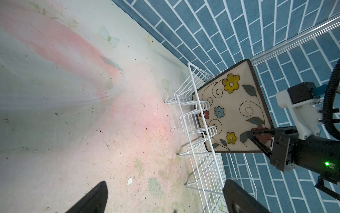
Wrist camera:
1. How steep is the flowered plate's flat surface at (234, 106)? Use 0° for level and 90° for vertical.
78 degrees
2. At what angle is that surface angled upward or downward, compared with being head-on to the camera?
Downward by 7 degrees
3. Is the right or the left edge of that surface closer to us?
The right edge
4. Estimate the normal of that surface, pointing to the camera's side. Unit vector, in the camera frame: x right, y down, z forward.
[-0.73, 0.12, -0.68]
